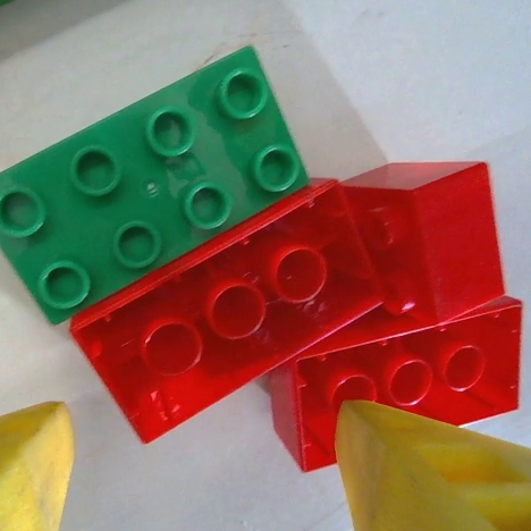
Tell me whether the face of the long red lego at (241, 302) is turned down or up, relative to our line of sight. Down.
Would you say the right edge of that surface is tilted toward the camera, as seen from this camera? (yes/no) No.
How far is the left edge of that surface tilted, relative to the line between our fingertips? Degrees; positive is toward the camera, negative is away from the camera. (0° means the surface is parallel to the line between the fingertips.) 11
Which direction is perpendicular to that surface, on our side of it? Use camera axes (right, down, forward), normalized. (0.32, 0.18, -0.93)
